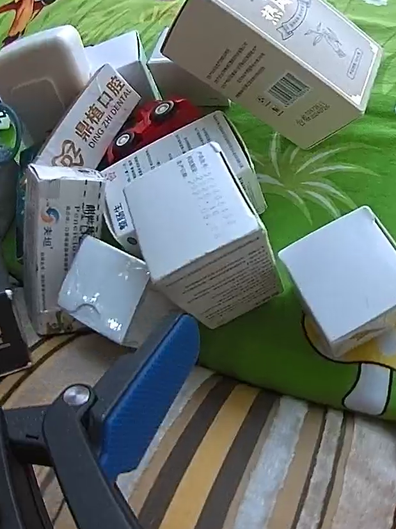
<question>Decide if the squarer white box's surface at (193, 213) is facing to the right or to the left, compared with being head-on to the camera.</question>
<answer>Left</answer>
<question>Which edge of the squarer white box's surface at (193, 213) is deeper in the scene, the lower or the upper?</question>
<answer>Upper</answer>
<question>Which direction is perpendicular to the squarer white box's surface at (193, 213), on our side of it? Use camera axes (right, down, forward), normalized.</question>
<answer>[-0.31, -0.34, -0.89]</answer>
